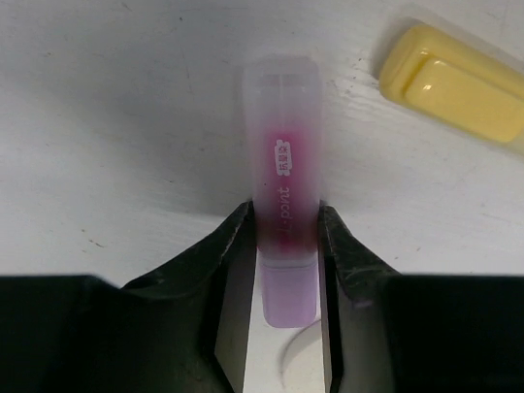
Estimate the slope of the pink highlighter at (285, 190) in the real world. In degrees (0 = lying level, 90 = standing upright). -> 6 deg
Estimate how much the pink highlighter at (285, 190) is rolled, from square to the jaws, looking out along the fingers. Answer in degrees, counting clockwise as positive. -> 0
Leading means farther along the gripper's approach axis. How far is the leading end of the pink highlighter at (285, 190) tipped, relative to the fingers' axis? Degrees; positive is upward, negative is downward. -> 70
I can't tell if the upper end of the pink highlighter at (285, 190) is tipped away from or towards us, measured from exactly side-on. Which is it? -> towards
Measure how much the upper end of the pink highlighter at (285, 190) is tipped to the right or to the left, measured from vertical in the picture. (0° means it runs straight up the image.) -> left by 2 deg
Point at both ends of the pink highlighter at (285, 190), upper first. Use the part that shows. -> (281, 57) and (289, 327)
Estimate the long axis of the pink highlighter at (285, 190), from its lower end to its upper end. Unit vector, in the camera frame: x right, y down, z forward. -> (-0.06, -0.83, -0.56)
